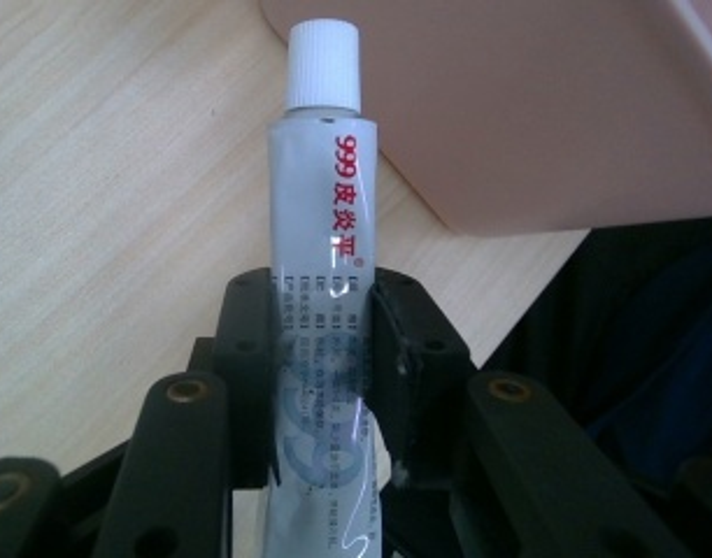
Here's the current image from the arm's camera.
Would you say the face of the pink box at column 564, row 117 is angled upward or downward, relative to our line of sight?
downward
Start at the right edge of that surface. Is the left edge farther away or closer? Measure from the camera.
farther away
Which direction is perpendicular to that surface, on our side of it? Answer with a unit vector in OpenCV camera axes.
[-0.63, 0.73, -0.24]
